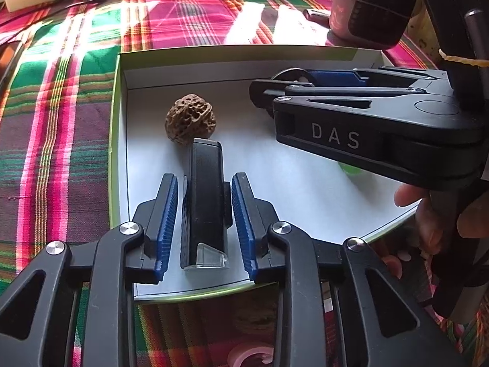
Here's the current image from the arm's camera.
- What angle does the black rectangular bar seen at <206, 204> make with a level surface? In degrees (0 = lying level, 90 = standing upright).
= 1 degree
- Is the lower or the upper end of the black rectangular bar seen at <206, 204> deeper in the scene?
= The upper end
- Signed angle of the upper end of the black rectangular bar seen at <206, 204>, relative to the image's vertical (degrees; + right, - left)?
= 1
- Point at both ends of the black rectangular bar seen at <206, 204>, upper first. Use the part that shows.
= <207, 138> and <205, 269>
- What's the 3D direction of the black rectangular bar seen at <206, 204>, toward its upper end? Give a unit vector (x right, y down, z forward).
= x=-0.07, y=-0.91, z=0.40
